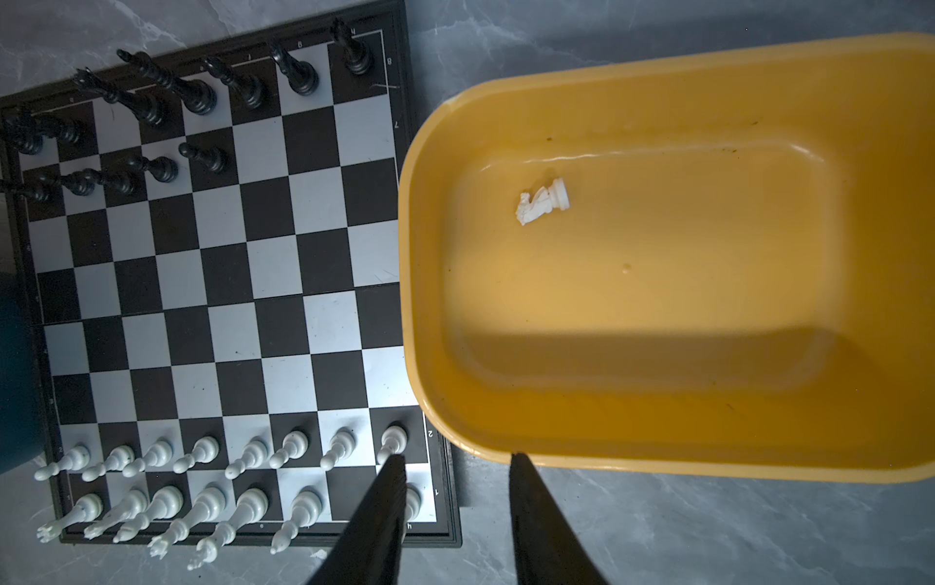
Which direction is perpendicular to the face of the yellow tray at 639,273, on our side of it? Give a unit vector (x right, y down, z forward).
[-0.11, 0.08, -0.99]
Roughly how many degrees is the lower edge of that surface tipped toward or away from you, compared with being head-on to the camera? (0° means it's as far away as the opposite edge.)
Away from me by 2°
